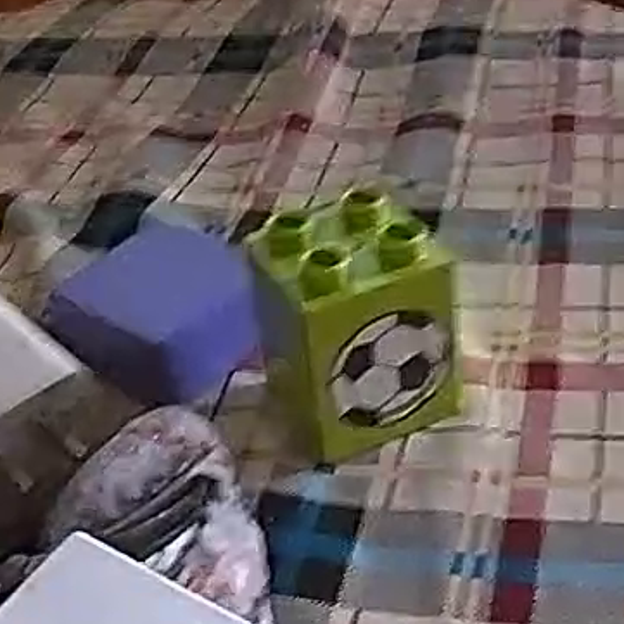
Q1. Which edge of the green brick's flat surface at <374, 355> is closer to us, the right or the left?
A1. the left edge

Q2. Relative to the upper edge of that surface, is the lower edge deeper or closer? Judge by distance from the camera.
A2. deeper

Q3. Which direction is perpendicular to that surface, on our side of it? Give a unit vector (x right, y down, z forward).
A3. [0.39, 0.47, -0.79]

